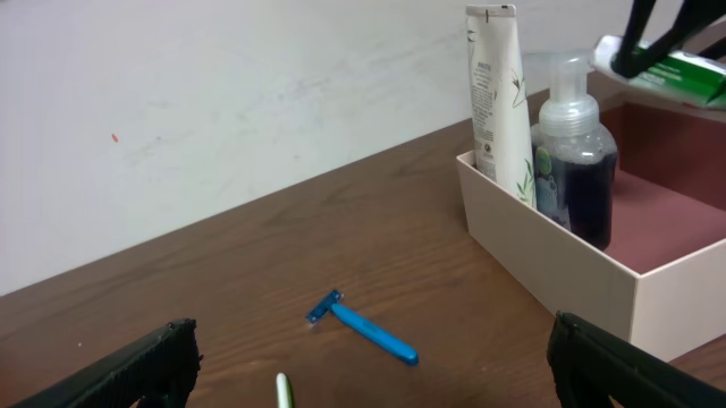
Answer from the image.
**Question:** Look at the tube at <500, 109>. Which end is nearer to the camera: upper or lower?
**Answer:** upper

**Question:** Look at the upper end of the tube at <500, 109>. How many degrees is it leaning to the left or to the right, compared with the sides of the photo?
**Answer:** 7° left

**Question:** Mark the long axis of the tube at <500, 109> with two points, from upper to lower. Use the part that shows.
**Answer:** <487, 0> and <511, 209>

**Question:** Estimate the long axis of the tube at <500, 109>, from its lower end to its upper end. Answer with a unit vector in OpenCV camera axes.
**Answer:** [-0.24, -0.91, -0.34]

